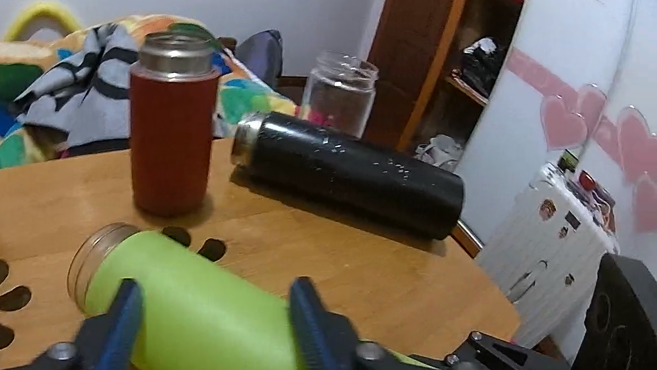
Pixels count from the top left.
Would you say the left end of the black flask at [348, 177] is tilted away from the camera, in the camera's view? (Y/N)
N
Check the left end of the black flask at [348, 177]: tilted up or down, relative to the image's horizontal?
Up
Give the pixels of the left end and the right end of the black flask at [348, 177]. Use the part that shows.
[233, 139] and [459, 219]
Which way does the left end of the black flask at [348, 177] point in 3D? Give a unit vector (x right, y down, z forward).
x=-0.94, y=-0.32, z=-0.08
